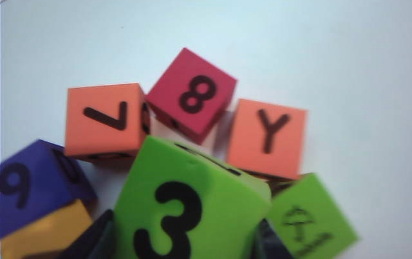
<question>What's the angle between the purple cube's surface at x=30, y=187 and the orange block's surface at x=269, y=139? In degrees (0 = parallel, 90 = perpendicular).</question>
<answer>2 degrees</answer>
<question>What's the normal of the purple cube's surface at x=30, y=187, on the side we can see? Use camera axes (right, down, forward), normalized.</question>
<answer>(-0.01, -0.20, -0.98)</answer>
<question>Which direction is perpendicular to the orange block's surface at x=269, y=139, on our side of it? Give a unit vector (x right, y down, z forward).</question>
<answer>(0.01, -0.17, -0.98)</answer>
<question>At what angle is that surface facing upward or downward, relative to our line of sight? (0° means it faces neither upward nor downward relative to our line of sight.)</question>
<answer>8 degrees up</answer>
